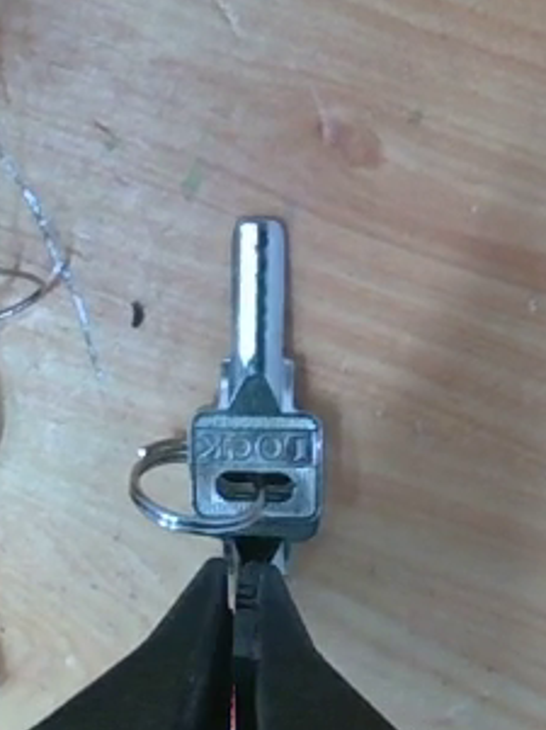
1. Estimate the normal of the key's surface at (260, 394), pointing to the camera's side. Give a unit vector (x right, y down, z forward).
[-0.12, 0.16, -0.98]
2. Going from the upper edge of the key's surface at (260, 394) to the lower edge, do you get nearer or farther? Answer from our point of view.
Farther.
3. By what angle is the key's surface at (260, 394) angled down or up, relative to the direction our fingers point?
35° up.
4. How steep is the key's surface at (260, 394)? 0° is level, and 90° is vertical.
8°.
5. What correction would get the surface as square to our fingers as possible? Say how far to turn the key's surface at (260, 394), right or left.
Turn it 7° right.
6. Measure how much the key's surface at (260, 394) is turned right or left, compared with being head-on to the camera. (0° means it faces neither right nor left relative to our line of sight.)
8° left.
